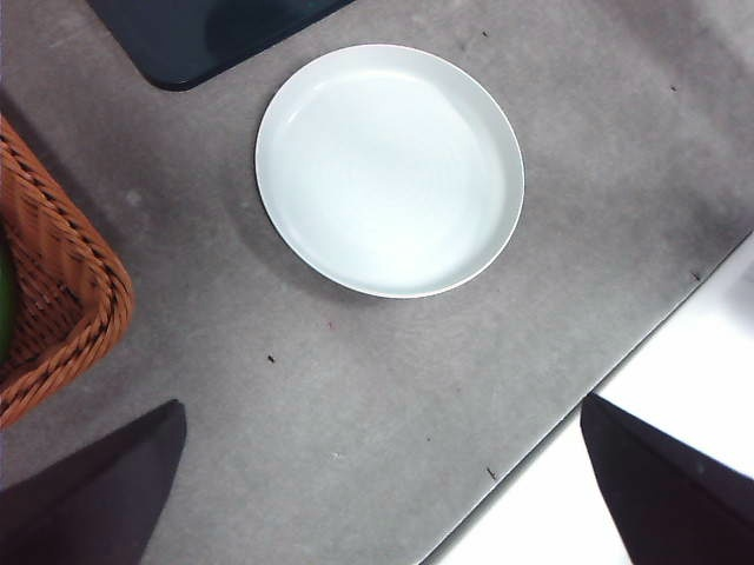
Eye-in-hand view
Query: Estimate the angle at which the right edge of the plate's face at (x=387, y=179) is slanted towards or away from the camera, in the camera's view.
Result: Away by 12°.
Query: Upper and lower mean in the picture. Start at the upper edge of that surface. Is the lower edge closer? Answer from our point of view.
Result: Yes.
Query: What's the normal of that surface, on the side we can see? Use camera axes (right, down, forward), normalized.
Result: (0.17, -0.23, -0.96)
